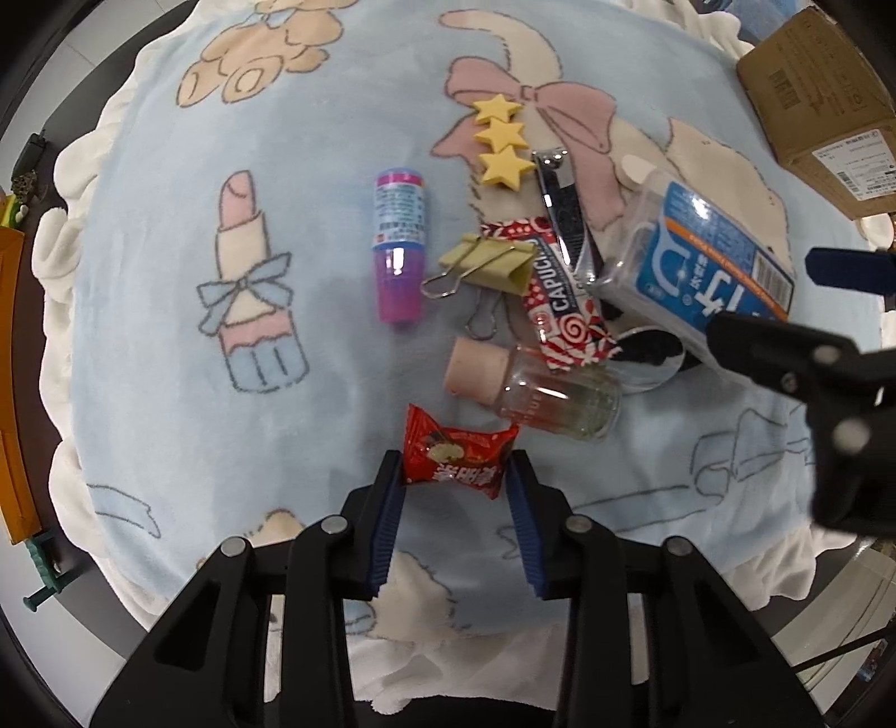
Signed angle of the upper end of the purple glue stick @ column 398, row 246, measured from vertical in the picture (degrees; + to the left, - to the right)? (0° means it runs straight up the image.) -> -1
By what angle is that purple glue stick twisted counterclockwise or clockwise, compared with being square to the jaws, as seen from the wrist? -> 0 degrees
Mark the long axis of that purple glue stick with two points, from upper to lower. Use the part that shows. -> column 401, row 168 and column 398, row 325
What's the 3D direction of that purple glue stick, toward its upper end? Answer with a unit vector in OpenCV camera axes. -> x=0.00, y=-0.99, z=-0.14
